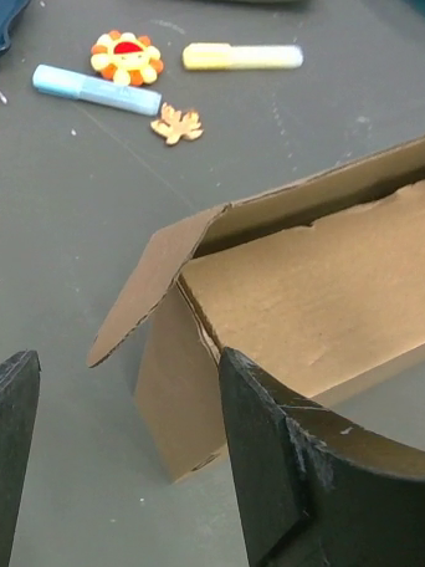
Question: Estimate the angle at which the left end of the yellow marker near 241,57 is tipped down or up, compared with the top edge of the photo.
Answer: 0°.

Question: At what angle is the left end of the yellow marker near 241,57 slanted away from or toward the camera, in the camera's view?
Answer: Toward by 21°.

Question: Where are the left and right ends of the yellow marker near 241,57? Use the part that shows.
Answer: 183,57 and 303,57

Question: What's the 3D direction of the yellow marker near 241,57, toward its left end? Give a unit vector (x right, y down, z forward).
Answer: (-0.95, 0.06, -0.31)

